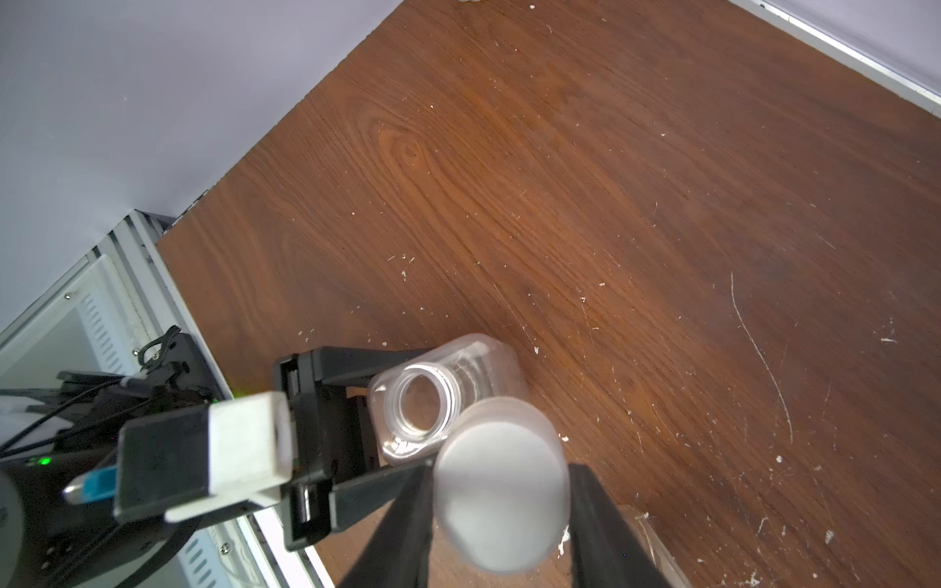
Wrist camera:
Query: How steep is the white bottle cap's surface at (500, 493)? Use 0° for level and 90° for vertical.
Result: 10°
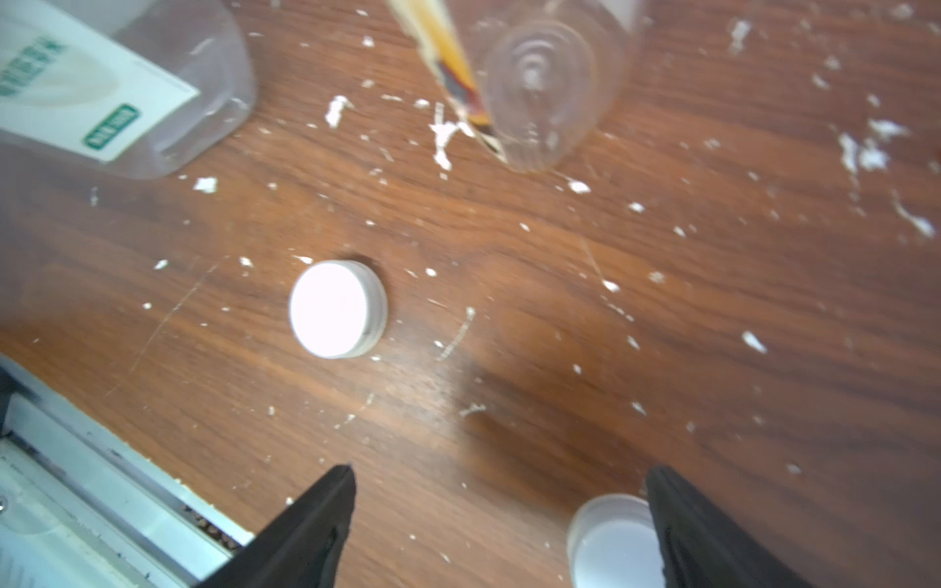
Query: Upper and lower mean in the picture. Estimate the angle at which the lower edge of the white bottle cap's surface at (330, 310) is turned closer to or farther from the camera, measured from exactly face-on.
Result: 2° closer to the camera
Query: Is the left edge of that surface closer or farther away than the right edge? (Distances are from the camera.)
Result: Farther away
